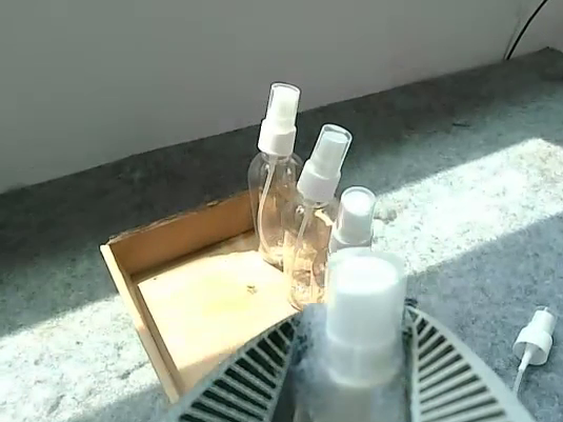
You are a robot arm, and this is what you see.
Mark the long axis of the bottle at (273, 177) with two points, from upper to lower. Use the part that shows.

(284, 83) and (262, 264)

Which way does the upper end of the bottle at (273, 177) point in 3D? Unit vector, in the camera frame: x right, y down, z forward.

(0.11, -0.77, -0.63)

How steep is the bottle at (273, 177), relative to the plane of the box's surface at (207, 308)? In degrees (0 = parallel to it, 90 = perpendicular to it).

82 degrees.

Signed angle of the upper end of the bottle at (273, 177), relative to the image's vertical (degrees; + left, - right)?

-7

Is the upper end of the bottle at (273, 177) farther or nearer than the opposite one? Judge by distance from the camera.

Nearer.

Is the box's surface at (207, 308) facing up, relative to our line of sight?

Yep.

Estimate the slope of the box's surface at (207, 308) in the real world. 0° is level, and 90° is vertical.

1 degree.

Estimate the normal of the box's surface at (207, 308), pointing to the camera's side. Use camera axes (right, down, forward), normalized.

(0.00, -0.72, -0.70)

